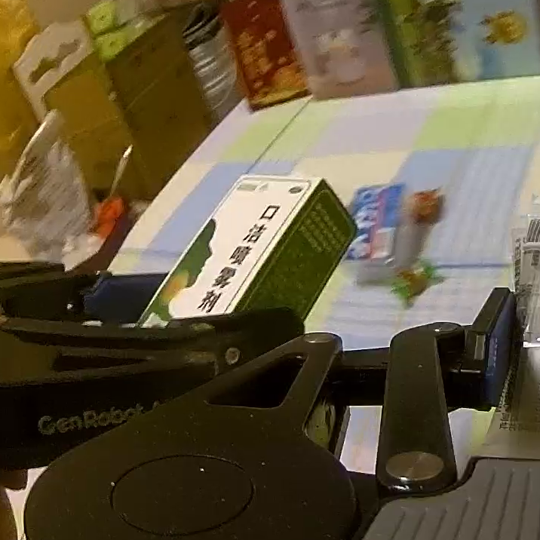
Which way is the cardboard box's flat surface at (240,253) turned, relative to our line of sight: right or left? Left.
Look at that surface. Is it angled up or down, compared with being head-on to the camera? Up.
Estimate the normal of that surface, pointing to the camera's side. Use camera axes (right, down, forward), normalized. [-0.49, -0.61, -0.63]
